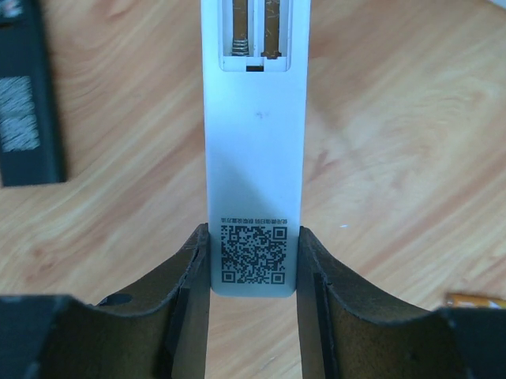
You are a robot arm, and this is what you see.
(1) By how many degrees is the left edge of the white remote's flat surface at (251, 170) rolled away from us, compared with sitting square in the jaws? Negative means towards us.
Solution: 0
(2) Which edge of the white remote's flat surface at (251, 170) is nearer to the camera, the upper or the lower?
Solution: Upper
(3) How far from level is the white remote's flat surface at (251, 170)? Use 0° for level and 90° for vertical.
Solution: 9 degrees
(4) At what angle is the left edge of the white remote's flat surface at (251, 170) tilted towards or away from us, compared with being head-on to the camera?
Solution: 1 degree away
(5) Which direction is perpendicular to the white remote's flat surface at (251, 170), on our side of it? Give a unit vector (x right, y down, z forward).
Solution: [-0.02, 0.27, -0.96]
